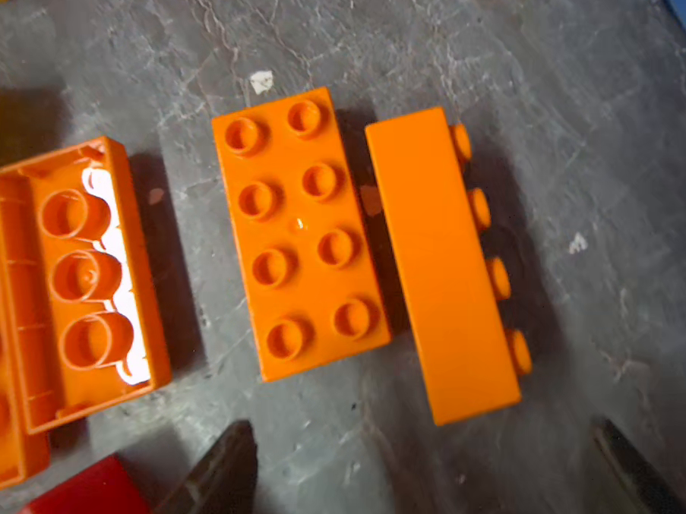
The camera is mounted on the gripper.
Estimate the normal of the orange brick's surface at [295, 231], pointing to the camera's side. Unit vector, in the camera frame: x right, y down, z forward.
[-0.11, -0.06, -0.99]

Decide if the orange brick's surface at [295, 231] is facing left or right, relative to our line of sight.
Left

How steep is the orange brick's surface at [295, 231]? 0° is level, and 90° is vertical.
1 deg

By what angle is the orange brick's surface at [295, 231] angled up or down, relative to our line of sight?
Up by 6 deg

